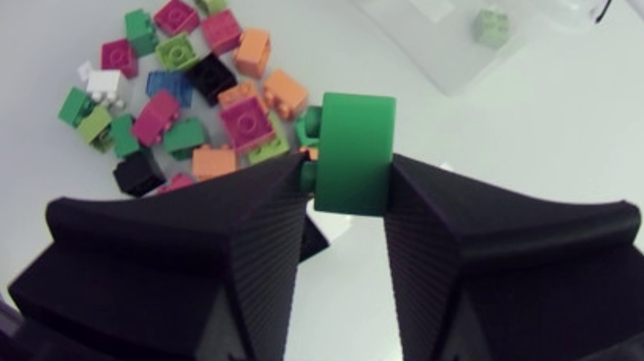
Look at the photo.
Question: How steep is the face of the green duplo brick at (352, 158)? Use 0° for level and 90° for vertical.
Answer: 23 degrees

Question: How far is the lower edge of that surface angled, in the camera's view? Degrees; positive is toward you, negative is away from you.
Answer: -6

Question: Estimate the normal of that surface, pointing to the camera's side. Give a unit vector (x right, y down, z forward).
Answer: (-0.10, 0.17, -0.98)

